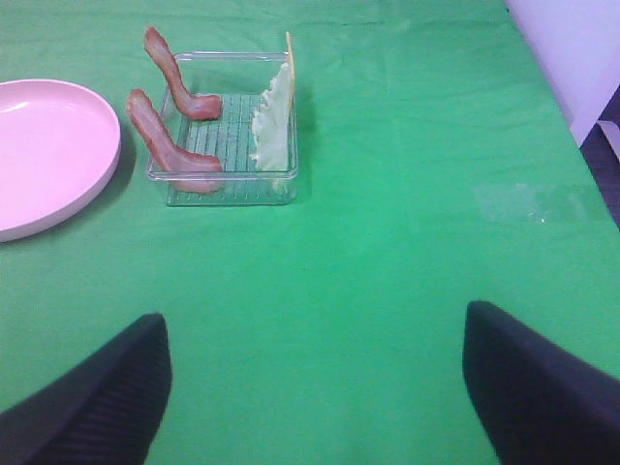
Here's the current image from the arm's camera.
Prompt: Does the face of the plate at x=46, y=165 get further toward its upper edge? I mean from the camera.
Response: yep

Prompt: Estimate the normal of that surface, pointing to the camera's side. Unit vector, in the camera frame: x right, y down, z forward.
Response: (0.02, -0.59, -0.81)

